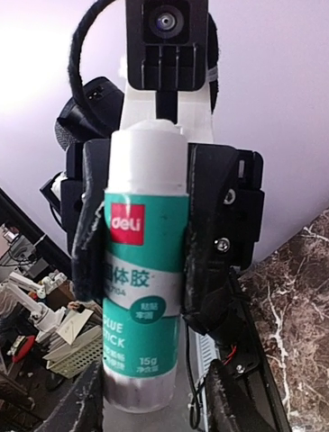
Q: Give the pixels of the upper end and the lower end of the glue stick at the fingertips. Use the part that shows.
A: (154, 119) and (137, 412)
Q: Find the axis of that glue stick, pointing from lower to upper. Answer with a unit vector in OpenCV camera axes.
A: [0.06, -1.00, -0.06]
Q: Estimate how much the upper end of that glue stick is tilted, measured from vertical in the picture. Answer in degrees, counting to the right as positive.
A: 3
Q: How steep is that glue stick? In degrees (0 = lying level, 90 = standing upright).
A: 43 deg
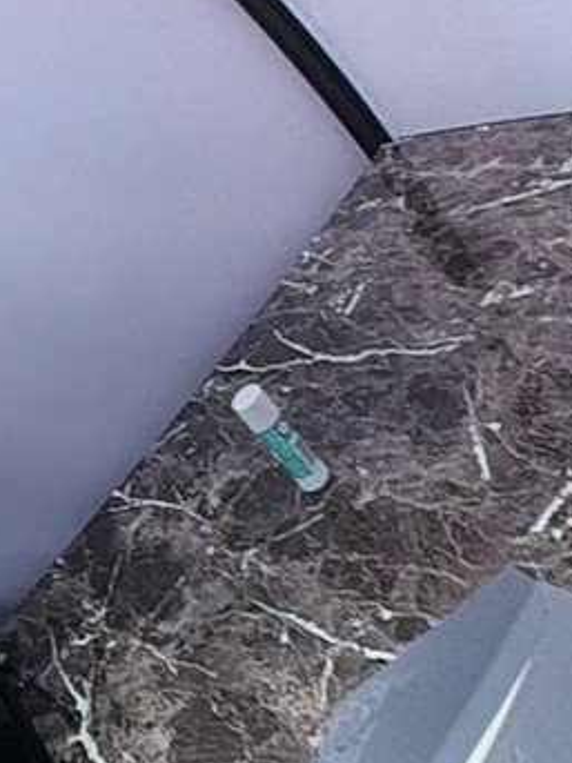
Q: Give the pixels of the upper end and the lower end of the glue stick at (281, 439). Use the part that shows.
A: (239, 390) and (322, 489)
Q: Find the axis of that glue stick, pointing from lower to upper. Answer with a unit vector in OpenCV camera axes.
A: [-0.56, -0.66, -0.50]
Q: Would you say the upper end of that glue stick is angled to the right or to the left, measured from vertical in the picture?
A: to the left
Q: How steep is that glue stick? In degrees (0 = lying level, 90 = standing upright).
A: 90 deg
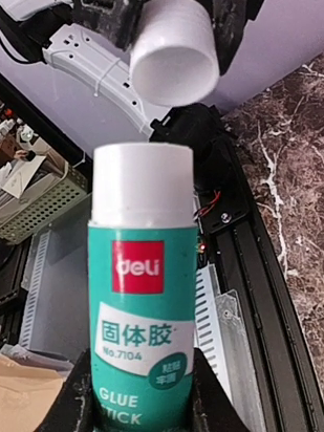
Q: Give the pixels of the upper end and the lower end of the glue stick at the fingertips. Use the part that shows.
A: (144, 143) and (136, 431)
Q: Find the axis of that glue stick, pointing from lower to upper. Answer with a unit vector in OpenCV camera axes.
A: [0.02, -1.00, 0.00]
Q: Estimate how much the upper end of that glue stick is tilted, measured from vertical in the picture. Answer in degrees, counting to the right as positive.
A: 2
